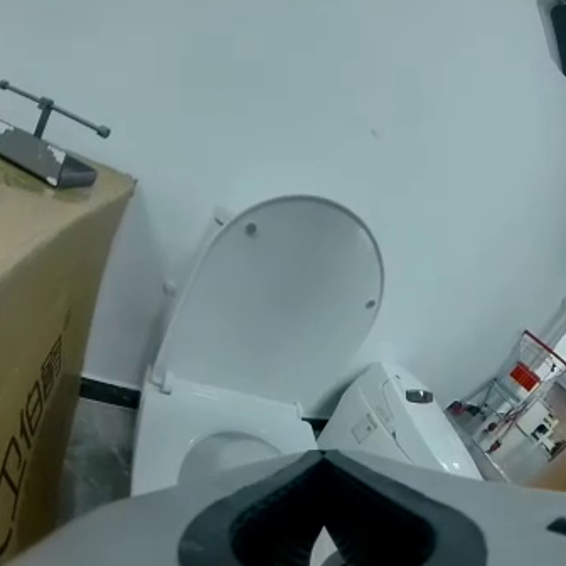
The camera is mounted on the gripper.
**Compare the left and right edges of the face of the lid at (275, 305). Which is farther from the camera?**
right

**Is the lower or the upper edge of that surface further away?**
lower

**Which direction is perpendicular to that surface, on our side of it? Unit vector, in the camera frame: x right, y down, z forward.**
(0.30, 0.33, -0.89)

